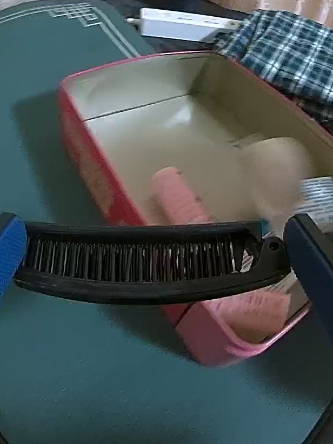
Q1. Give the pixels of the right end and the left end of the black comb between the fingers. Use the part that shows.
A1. (287, 249) and (14, 264)

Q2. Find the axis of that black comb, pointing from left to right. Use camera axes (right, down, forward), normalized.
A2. (1.00, -0.06, 0.05)

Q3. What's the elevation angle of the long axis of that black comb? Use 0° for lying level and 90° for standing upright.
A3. 9 degrees.

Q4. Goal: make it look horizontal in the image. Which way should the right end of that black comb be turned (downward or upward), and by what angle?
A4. Turn it down by 3 degrees.

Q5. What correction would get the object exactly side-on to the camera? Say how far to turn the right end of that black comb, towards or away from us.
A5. 0 degrees.

